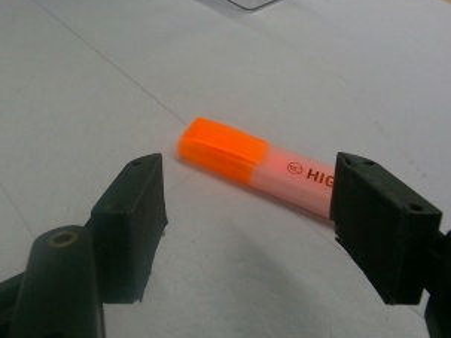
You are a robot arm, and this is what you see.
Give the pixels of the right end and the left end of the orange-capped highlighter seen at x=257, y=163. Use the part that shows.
x=335, y=197 and x=183, y=132
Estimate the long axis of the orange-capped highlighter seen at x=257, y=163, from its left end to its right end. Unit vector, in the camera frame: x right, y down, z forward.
(0.90, 0.40, -0.19)
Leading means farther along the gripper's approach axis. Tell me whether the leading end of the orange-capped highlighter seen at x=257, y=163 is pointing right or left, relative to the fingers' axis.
left
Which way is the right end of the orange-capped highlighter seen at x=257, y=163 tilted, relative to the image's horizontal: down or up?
down
